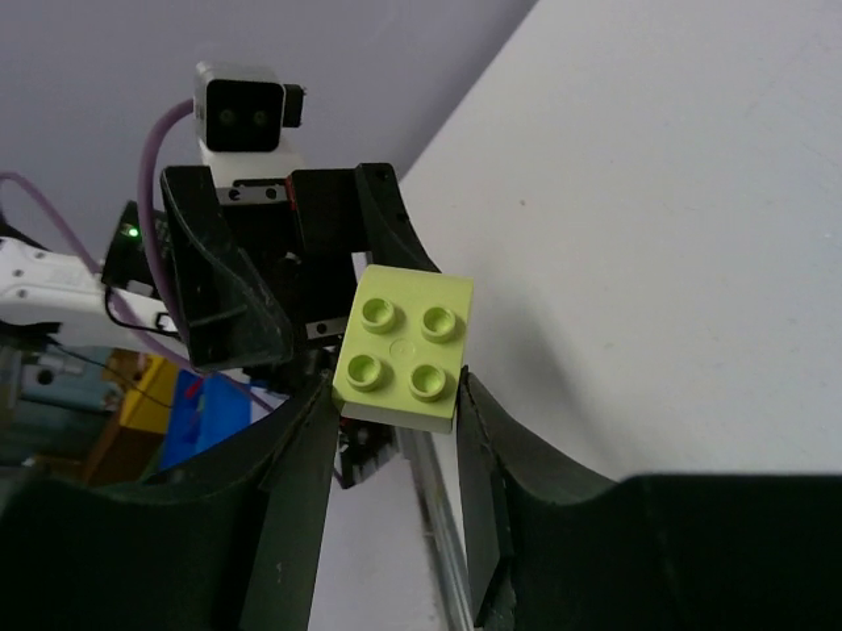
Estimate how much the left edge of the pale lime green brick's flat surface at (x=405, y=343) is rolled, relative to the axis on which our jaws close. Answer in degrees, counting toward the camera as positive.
1

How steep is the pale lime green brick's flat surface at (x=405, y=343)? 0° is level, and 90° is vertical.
51 deg.

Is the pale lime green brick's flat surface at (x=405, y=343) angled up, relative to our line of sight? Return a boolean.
True

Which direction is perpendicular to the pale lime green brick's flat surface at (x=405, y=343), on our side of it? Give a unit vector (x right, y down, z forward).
[0.02, -0.44, -0.90]

